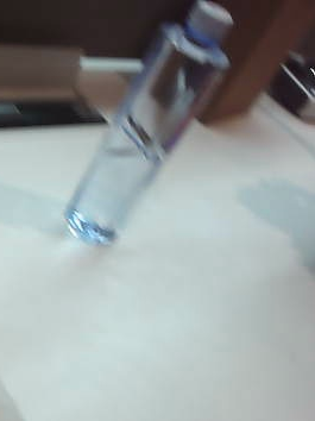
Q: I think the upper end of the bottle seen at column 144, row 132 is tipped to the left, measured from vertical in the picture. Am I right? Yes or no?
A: No
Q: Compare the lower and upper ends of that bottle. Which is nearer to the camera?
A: The upper end
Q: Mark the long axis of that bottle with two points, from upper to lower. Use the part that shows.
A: column 216, row 4 and column 83, row 240
